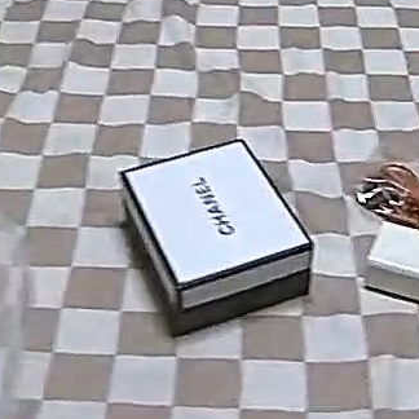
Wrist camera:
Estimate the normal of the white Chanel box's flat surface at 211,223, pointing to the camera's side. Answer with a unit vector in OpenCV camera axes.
(-0.01, -0.70, -0.71)

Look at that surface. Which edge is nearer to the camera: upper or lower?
Lower

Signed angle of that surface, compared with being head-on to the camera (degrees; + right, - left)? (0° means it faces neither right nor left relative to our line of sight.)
-1

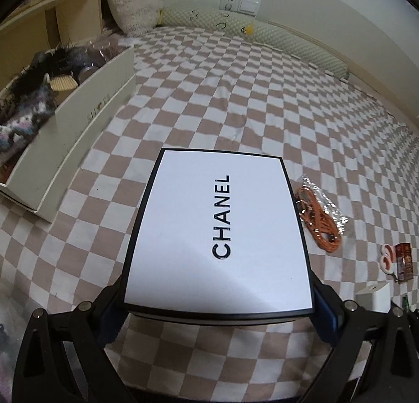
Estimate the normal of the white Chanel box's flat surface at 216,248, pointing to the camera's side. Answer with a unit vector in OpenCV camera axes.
(0.02, -0.59, -0.80)

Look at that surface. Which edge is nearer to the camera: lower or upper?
Lower

